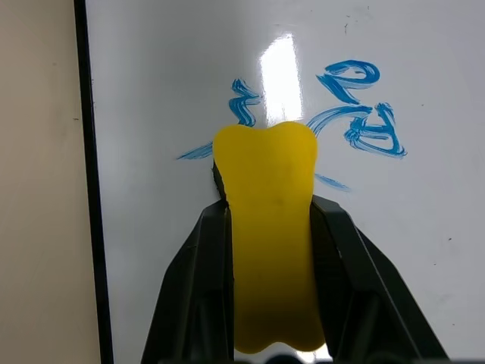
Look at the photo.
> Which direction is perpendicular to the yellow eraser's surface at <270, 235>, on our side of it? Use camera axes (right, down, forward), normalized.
(0.00, -0.23, -0.97)
